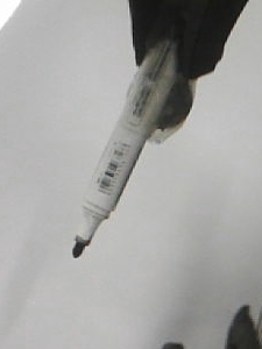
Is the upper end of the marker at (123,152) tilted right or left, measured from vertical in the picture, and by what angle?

26° right

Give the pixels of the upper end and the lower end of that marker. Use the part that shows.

(175,43) and (72,256)

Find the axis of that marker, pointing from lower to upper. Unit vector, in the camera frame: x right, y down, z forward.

(0.44, -0.90, -0.02)

